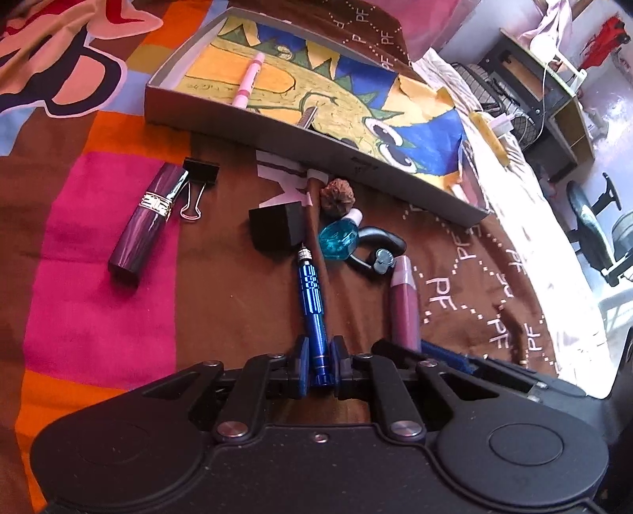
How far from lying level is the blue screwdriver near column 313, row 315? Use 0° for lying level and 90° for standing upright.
16°
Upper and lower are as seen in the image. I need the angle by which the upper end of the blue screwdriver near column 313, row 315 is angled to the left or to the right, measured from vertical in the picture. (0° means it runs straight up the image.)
8° left
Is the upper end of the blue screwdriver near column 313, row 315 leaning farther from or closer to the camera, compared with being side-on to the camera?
farther
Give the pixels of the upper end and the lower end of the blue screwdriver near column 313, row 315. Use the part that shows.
column 304, row 244 and column 323, row 385
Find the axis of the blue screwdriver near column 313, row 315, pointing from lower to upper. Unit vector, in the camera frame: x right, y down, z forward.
(-0.12, -0.72, 0.68)
